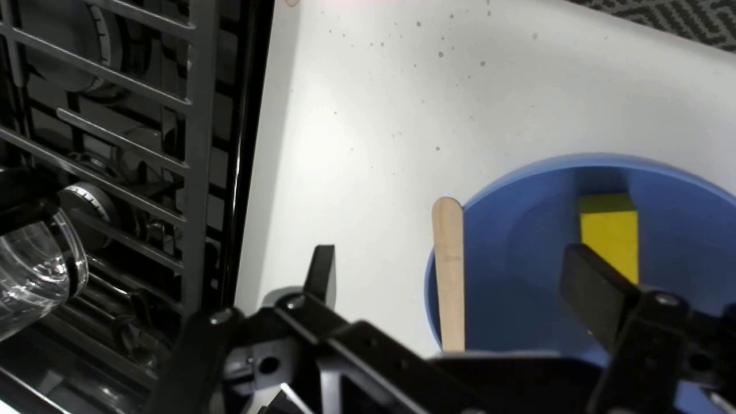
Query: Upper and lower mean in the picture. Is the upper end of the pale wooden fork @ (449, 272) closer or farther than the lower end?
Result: closer
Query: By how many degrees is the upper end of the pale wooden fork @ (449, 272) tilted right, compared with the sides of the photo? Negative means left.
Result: -3
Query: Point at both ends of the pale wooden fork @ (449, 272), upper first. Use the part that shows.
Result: (446, 196) and (453, 352)
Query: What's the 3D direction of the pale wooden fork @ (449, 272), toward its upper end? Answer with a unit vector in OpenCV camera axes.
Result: (-0.12, -0.91, -0.40)
